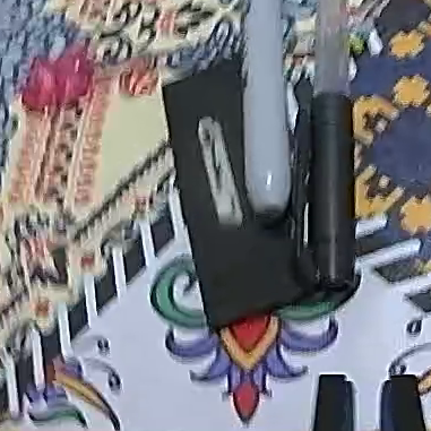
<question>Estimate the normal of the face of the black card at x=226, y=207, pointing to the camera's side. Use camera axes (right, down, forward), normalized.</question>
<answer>[-0.41, -0.42, -0.81]</answer>
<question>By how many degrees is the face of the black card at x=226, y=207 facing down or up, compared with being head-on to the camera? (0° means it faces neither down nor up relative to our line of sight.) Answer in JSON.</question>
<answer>{"direction": "up", "degrees": 28}</answer>
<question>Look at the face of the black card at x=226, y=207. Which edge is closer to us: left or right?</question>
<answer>right</answer>
